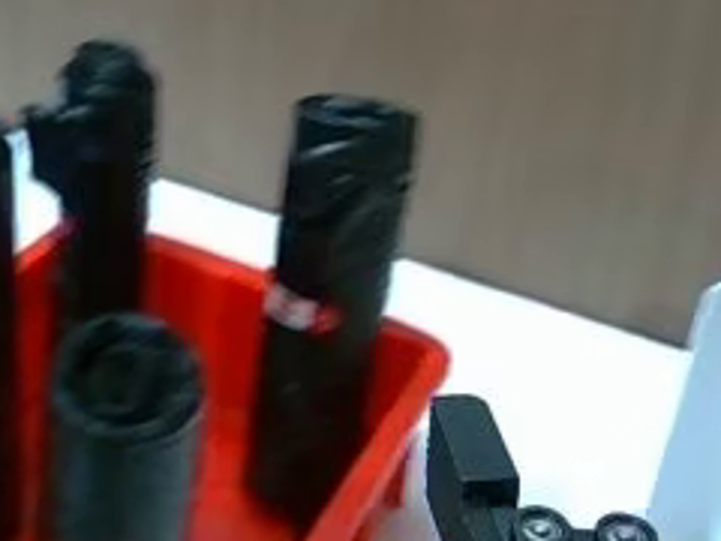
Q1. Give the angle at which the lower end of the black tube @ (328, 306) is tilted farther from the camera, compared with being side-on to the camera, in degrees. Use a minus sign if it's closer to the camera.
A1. 26

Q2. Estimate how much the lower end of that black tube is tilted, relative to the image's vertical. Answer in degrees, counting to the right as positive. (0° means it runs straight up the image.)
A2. -11

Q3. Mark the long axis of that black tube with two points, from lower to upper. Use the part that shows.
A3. (284, 523) and (369, 99)

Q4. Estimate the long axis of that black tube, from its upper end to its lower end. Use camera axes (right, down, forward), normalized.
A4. [-0.19, 0.90, 0.40]

